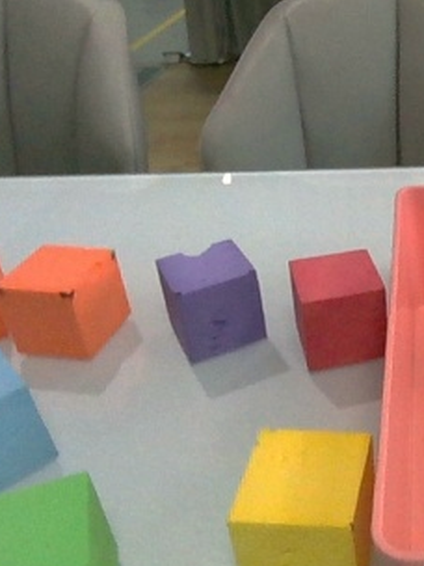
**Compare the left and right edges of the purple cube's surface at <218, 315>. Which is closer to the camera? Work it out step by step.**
Normal (right, down, forward): [0.29, 0.50, -0.81]
Result: The left edge.

